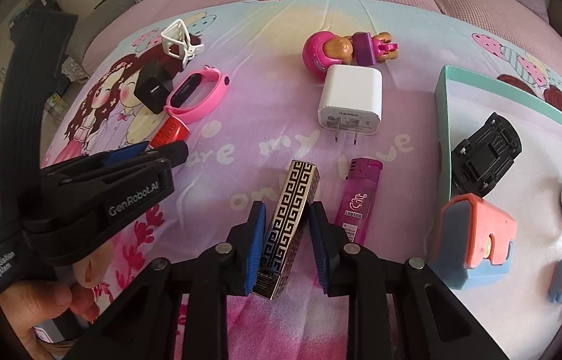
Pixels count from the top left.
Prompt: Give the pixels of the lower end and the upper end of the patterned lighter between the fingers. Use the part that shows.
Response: (265, 298) and (305, 161)

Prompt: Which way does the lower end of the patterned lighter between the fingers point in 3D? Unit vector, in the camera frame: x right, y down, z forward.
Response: [-0.28, 0.93, -0.24]

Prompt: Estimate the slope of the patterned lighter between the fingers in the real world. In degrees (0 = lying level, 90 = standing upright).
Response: 2°

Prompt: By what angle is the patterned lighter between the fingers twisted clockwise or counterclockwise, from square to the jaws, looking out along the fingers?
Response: 20° clockwise

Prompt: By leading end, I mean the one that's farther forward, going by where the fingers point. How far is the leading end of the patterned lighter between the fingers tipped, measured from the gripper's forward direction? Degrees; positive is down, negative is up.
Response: -53

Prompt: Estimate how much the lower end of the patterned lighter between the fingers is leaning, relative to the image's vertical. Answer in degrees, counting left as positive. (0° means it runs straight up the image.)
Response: 16

